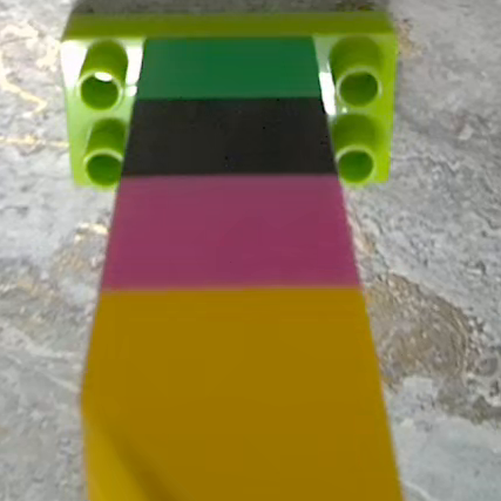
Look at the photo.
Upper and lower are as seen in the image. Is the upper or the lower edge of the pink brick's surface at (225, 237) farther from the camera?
the upper edge
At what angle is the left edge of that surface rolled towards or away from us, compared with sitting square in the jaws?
0 deg
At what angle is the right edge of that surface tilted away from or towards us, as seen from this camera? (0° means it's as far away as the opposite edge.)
towards us by 1 deg
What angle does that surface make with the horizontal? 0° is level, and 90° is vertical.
87 deg
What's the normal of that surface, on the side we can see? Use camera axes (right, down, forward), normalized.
[0.00, -0.72, -0.69]
